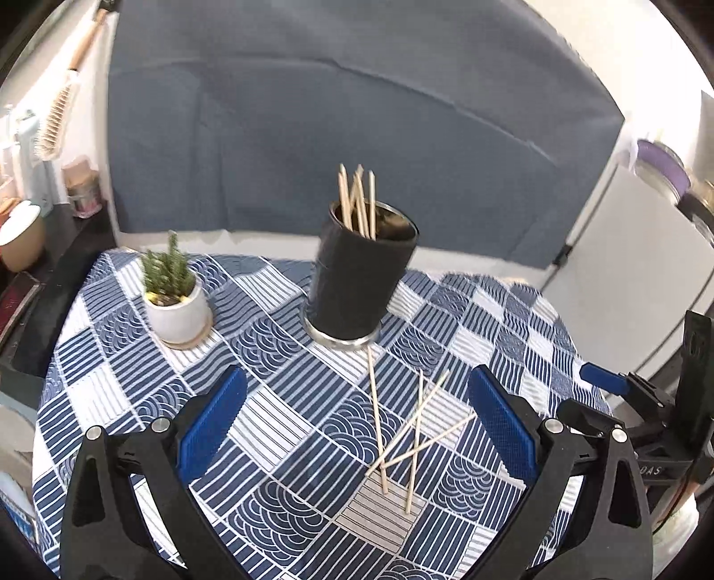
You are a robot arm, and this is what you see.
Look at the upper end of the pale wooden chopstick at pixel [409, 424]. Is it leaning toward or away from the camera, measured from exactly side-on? Away from the camera.
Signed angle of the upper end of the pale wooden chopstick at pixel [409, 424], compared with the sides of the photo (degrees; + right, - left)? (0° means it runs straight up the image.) 38
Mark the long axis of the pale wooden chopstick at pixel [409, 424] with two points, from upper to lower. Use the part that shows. [448, 369] and [365, 475]
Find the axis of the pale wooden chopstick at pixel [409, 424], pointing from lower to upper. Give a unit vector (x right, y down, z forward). x=0.62, y=-0.38, z=0.69
